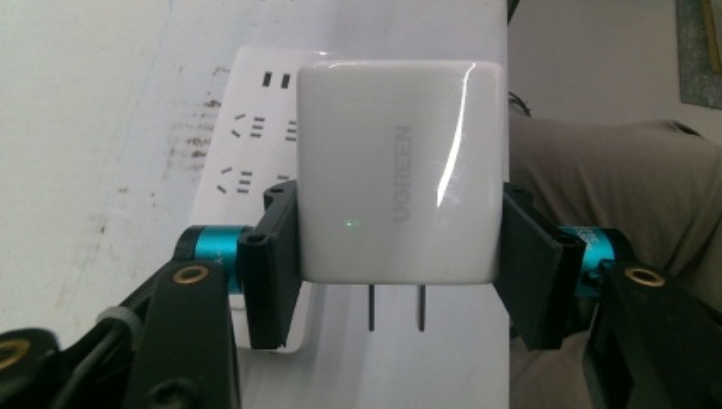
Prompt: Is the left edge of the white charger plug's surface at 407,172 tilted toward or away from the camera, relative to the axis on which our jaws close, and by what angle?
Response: 1 deg away from the camera

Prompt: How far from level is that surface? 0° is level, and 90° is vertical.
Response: 25 deg

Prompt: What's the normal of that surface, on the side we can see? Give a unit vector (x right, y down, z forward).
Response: x=-0.02, y=0.12, z=-0.99

